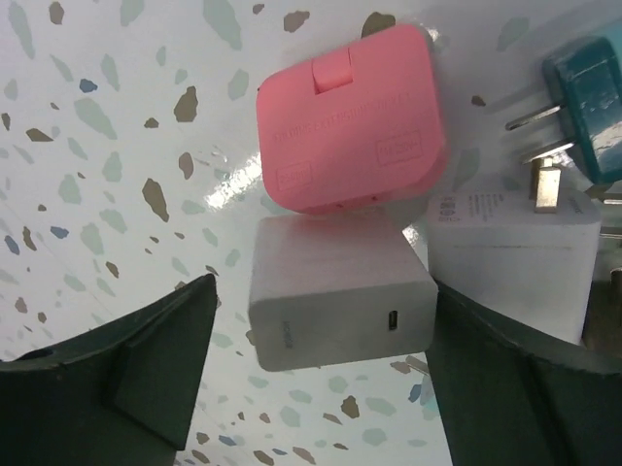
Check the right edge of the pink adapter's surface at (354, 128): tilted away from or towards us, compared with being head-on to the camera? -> Towards
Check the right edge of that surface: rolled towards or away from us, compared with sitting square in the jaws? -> Towards
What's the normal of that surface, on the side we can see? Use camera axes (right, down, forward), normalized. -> [-0.43, -0.06, -0.90]
